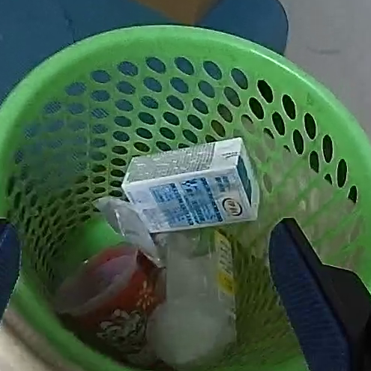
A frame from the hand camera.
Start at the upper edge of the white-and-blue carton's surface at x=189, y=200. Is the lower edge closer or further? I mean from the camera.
further

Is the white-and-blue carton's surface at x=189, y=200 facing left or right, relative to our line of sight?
left

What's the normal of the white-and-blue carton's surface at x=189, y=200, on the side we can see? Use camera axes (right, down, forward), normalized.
[-0.16, 0.64, -0.75]

